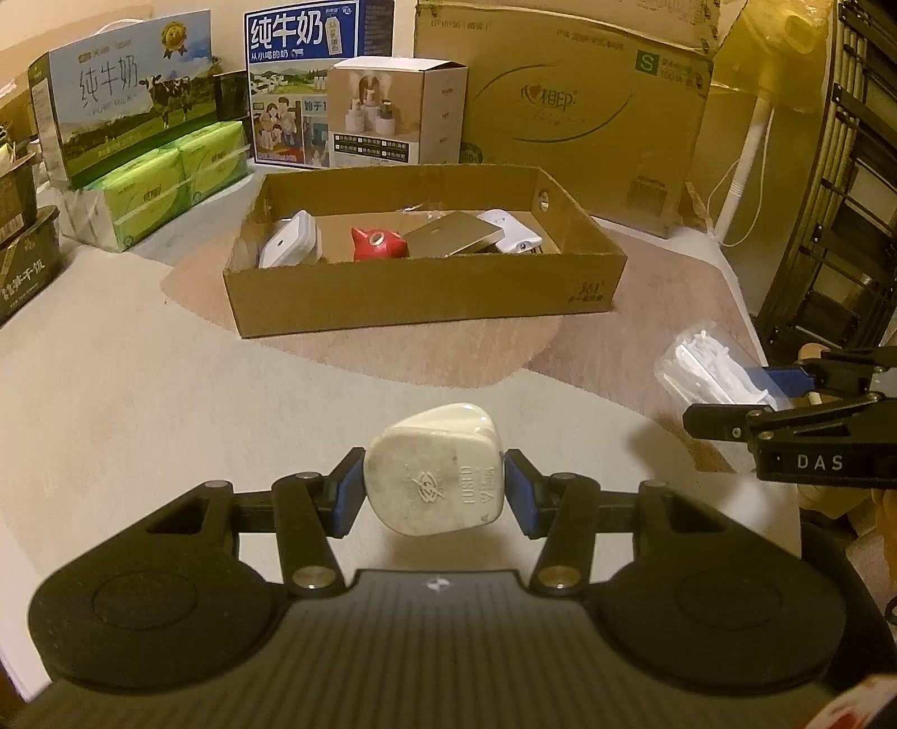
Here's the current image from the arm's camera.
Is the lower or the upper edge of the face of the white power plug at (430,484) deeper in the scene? Lower.
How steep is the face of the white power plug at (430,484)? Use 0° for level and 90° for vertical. 54 degrees.
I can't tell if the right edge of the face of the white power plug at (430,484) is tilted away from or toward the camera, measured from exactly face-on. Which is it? Toward.
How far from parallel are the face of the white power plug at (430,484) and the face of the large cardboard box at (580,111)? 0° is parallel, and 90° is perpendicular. 37 degrees.
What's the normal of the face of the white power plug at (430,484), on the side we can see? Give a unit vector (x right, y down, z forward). x=-0.12, y=0.15, z=-0.98
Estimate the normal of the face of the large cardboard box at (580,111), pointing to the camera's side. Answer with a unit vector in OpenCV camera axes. x=-0.35, y=0.66, z=-0.67
